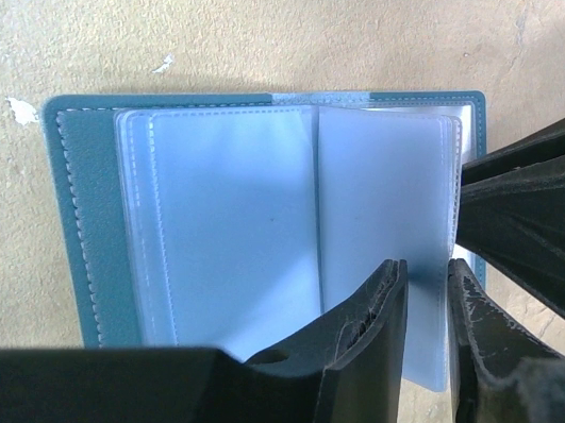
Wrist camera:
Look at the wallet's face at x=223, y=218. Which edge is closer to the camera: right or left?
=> the left edge
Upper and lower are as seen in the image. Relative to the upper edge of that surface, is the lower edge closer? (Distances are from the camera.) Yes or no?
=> no
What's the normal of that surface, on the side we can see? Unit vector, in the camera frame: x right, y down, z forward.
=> (0.51, 0.19, -0.84)
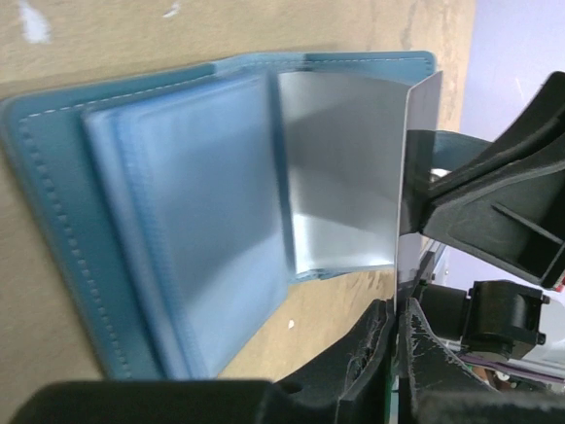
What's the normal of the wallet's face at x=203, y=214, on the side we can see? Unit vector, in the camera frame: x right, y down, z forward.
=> (0.85, 0.17, -0.50)
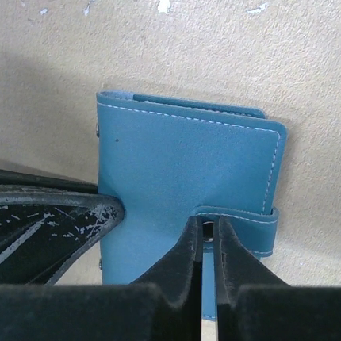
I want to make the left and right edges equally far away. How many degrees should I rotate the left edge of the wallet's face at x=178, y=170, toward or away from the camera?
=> turn it toward the camera by 16 deg
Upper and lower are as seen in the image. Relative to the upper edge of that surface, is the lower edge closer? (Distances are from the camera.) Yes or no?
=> no
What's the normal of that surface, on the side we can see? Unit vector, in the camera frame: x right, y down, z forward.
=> (-0.28, 0.35, -0.89)
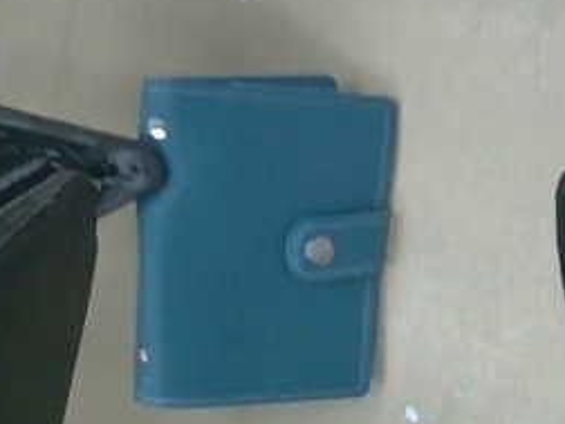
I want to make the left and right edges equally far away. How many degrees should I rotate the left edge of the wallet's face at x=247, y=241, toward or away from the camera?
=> turn it away from the camera by 15 deg
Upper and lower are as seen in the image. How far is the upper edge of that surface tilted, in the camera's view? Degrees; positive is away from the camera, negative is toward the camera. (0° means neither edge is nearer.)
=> -13
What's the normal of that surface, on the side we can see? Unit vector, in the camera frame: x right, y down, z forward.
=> (0.29, 0.20, -0.94)
